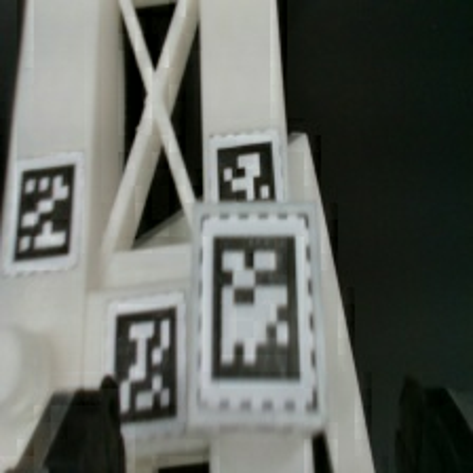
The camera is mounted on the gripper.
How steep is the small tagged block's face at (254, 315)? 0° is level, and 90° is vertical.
26 degrees.
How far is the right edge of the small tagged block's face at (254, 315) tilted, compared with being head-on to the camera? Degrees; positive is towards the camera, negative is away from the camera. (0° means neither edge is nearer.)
1
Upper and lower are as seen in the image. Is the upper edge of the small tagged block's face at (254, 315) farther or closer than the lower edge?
Farther.
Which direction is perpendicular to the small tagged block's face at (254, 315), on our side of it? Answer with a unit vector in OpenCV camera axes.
x=-0.07, y=-0.32, z=-0.94
